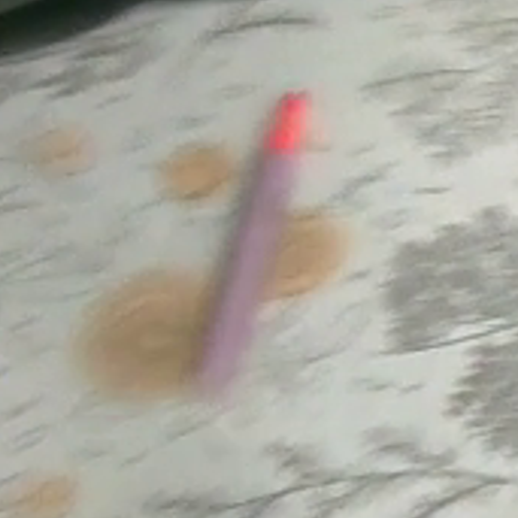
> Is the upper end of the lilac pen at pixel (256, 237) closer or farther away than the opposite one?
Farther away
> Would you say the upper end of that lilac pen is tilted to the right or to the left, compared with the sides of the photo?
To the right
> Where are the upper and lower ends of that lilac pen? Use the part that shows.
(298, 91) and (212, 389)
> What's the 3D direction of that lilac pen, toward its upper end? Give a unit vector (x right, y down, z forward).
(0.20, -0.90, 0.38)
